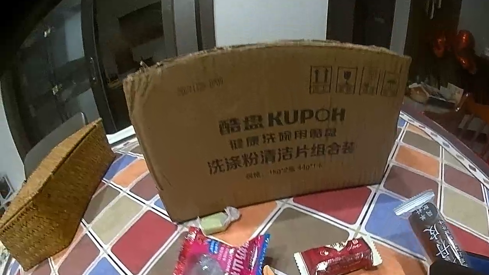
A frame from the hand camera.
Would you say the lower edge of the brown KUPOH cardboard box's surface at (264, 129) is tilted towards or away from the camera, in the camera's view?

Away

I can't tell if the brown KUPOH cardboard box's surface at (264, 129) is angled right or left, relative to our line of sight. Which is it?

Right

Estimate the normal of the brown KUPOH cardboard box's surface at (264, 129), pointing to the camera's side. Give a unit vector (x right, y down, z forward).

[0.11, 0.42, -0.90]

